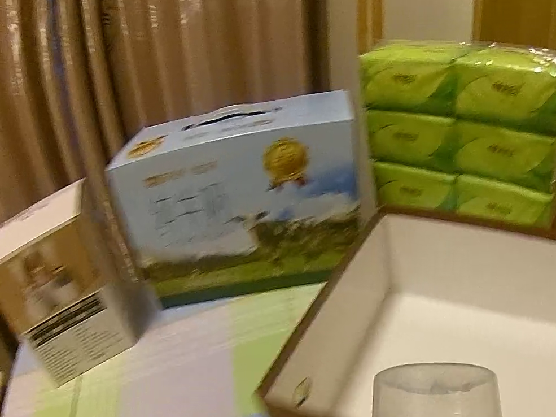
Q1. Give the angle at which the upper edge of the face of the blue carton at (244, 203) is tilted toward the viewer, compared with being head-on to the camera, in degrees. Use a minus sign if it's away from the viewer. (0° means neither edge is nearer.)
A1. 27

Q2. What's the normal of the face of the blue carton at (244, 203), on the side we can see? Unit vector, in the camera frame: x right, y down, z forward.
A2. (-0.06, 0.46, -0.88)

